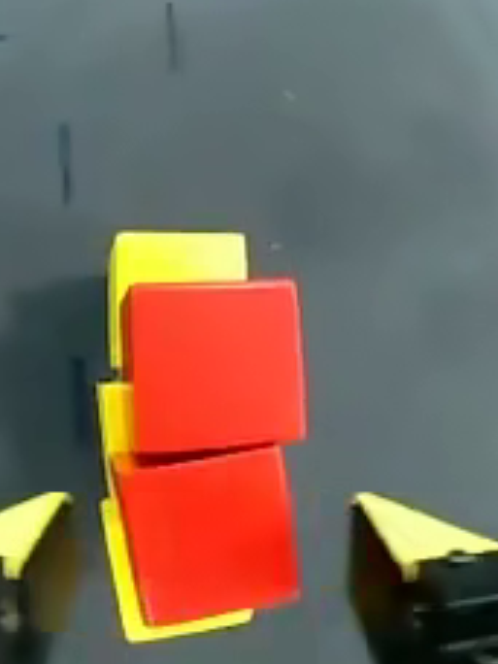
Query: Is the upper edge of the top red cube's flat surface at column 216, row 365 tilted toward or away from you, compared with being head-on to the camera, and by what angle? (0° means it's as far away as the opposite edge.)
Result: Away from me by 1°
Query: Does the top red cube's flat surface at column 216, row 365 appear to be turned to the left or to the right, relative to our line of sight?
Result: To the right
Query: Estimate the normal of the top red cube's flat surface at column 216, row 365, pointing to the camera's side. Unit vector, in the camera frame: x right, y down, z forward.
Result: x=0.27, y=-0.07, z=-0.96
